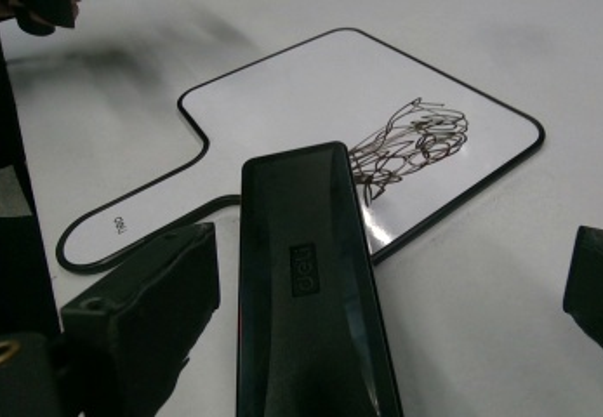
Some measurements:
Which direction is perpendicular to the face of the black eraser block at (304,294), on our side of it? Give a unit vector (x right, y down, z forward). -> (-0.22, -0.61, -0.76)
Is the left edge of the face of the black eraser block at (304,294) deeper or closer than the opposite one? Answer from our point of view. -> deeper
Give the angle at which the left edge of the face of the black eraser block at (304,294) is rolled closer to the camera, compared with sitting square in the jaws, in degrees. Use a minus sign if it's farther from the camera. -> -7
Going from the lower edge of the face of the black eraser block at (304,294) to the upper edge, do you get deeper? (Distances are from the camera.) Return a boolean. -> true
